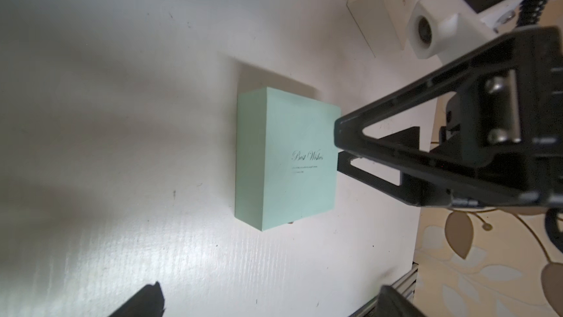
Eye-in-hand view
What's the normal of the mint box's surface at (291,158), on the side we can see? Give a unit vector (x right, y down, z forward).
x=0.67, y=0.07, z=-0.74

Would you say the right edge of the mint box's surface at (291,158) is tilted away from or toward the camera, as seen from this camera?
Away

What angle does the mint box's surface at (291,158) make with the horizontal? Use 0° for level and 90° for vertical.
3 deg

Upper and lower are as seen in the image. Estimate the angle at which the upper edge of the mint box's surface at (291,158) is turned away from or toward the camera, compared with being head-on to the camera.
Toward by 6 deg

